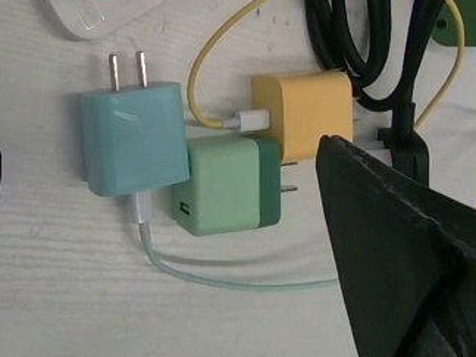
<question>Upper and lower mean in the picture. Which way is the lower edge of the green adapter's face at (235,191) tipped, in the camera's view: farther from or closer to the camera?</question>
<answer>Farther</answer>
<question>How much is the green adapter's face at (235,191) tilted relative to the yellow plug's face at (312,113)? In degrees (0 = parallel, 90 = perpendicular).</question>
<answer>3 degrees</answer>
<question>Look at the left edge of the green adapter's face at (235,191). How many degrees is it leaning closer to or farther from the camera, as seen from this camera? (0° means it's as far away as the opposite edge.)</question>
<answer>Closer by 28 degrees</answer>
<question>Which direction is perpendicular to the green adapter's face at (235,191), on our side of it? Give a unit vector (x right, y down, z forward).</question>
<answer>[0.46, 0.21, -0.86]</answer>
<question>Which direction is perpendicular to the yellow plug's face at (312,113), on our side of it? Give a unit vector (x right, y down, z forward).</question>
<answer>[0.48, 0.17, -0.86]</answer>
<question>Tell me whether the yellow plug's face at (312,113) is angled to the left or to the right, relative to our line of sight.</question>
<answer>Right</answer>
